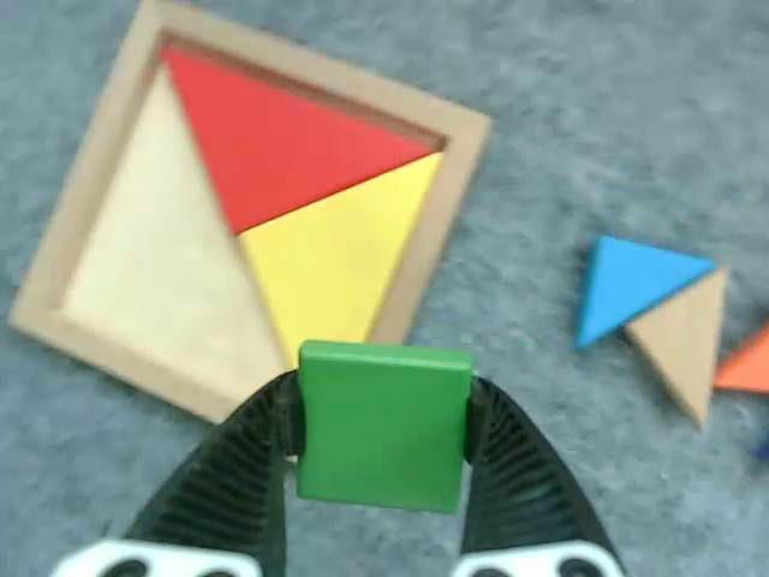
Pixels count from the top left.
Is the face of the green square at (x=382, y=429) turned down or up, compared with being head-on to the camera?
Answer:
down
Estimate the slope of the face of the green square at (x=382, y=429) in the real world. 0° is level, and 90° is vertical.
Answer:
14°
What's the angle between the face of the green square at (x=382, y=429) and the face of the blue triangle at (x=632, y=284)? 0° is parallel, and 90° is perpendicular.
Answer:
14°
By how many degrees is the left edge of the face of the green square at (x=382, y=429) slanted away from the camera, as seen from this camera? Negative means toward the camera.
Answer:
5
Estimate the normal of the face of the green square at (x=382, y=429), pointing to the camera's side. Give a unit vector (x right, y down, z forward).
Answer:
x=-0.08, y=0.17, z=-0.98
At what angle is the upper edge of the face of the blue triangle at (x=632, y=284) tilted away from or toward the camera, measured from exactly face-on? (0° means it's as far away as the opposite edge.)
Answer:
4° away from the camera
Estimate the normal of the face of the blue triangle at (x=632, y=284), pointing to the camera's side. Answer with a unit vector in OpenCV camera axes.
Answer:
x=-0.10, y=-0.07, z=-0.99
